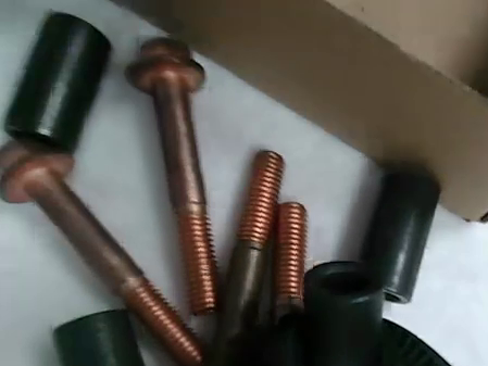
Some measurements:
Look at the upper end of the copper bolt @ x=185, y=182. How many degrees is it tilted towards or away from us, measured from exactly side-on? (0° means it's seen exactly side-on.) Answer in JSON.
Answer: {"direction": "away", "degrees": 16}
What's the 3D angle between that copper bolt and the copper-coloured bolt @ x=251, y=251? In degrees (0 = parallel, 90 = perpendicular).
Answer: 23 degrees.
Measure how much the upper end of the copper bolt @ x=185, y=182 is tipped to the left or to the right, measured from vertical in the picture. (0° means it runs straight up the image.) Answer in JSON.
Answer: {"direction": "left", "degrees": 10}
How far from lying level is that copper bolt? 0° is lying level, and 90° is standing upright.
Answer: 4 degrees.
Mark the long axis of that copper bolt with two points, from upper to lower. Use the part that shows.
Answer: x=160, y=38 and x=208, y=313
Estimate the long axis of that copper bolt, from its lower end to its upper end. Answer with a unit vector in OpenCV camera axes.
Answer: (-0.16, -0.96, 0.24)
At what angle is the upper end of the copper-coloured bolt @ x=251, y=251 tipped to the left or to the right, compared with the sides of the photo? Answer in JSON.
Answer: {"direction": "right", "degrees": 12}
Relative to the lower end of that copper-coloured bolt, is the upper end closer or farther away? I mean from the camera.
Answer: Farther away.
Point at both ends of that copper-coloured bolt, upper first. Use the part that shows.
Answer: x=271, y=151 and x=229, y=353
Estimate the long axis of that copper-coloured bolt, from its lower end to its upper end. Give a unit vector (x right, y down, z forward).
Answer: (0.21, -0.90, 0.39)
